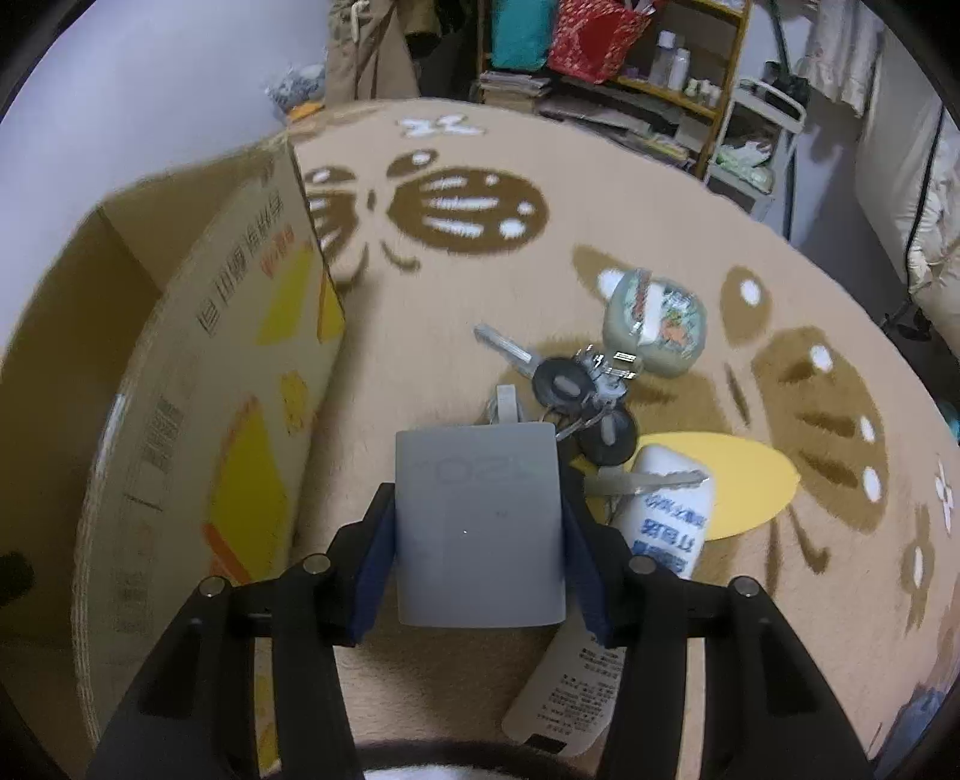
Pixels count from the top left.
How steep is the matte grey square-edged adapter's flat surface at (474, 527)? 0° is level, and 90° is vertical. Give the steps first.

Normal (right, down, forward): [-0.19, -0.32, -0.93]
Up: [0.02, -0.46, -0.89]
Result: 15 degrees.

